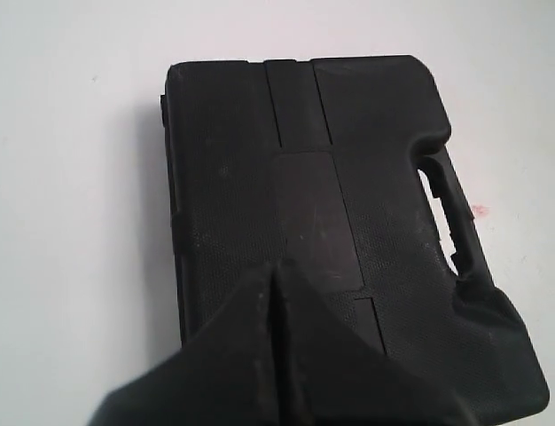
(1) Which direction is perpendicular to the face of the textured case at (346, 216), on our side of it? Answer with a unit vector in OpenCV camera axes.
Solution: [0.18, -0.36, -0.92]
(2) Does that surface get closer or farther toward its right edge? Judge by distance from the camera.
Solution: farther
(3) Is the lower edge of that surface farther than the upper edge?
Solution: nope
